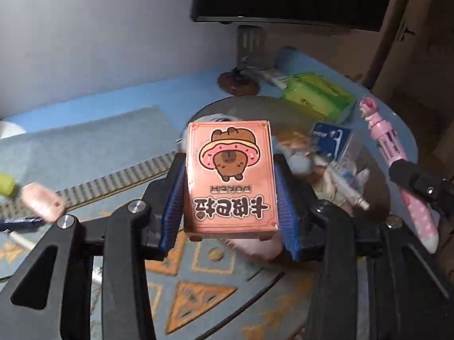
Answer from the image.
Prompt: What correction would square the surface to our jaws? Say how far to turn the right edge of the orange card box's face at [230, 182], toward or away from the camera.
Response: turn it away from the camera by 1 degree

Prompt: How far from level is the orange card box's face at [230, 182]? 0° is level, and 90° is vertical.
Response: 22 degrees

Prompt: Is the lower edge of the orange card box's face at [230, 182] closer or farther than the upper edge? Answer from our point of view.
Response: closer

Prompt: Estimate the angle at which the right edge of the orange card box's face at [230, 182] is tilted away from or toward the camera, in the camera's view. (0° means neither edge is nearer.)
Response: 0 degrees

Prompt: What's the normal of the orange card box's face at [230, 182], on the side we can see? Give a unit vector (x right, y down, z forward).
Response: [-0.02, -0.36, -0.93]

